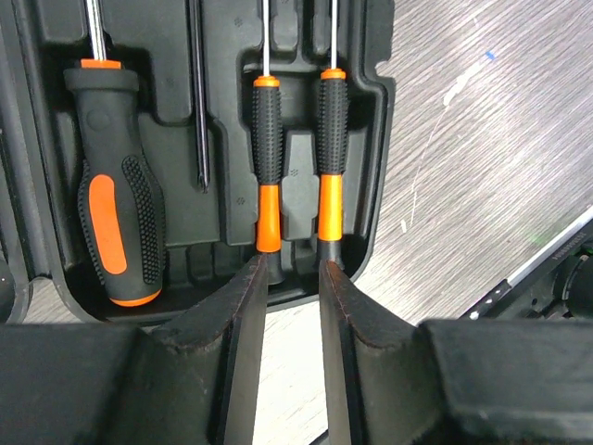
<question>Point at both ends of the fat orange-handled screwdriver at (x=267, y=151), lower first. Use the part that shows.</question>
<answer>(x=270, y=283) and (x=265, y=0)</answer>
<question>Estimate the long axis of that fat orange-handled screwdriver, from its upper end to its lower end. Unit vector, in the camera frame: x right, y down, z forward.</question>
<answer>(0.00, 0.96, 0.27)</answer>
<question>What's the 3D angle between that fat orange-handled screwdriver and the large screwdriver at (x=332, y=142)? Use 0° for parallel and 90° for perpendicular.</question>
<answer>1°</answer>
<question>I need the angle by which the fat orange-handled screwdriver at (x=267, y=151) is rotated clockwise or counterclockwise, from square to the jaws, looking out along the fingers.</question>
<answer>CCW by 1°</answer>
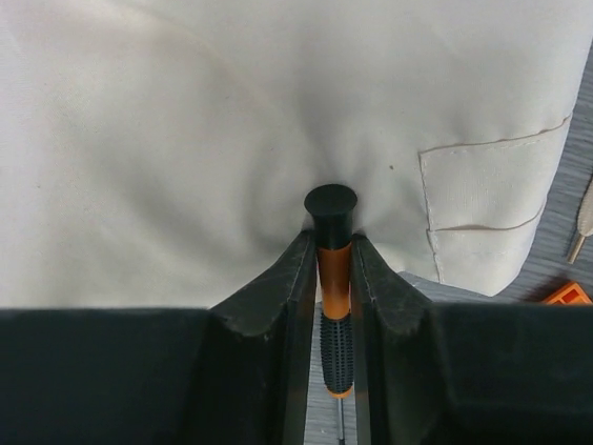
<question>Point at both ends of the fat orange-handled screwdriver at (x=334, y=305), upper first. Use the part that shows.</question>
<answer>(x=328, y=184) and (x=342, y=444)</answer>
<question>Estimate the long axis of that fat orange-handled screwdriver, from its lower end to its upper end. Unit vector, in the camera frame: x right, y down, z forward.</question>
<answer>(-0.09, -0.82, -0.57)</answer>
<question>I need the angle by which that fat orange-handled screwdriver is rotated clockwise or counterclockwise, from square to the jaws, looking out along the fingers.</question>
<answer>CCW by 3°</answer>
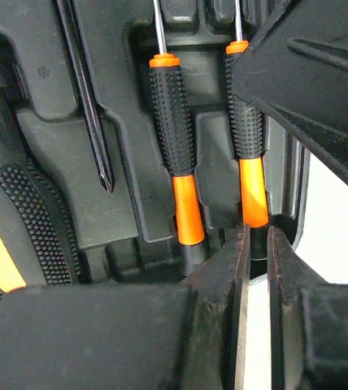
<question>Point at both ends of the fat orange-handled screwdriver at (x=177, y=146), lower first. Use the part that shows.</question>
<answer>(x=197, y=272) and (x=154, y=0)</answer>
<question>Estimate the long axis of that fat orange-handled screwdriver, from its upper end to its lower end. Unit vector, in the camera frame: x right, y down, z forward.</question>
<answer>(0.15, 0.91, 0.38)</answer>
